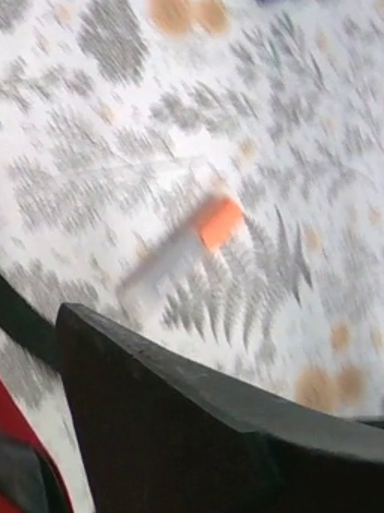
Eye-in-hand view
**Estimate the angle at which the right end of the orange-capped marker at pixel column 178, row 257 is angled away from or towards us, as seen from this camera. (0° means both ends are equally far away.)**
Away by 34 deg

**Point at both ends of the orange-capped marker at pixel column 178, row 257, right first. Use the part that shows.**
column 236, row 202 and column 123, row 308

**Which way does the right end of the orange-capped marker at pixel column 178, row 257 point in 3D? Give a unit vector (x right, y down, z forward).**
(0.57, -0.60, 0.57)

